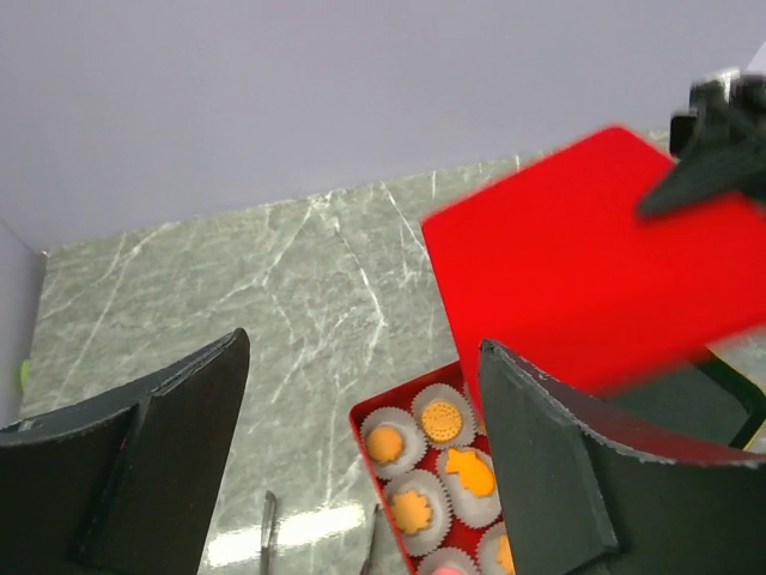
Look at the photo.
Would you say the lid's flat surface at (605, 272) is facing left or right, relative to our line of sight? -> Left
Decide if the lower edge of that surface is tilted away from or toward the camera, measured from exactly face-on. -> Toward
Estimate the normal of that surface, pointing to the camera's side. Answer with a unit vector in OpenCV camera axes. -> x=-0.41, y=-0.69, z=-0.59
